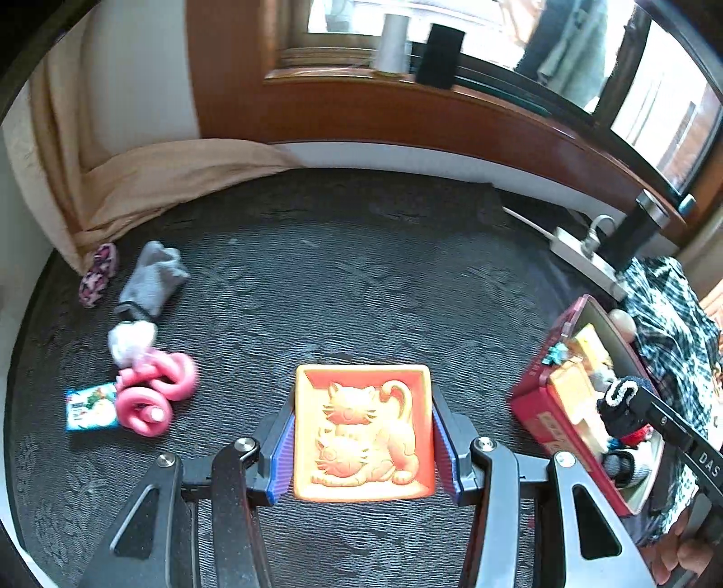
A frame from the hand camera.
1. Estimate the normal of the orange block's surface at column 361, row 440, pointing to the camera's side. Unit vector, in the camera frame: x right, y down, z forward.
(0.03, -0.48, -0.87)
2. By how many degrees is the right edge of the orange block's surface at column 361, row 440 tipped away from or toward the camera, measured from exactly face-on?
2 deg away
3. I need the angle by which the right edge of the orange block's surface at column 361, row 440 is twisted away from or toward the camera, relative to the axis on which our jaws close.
1 deg away
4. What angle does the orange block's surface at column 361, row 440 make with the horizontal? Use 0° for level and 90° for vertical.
6 deg
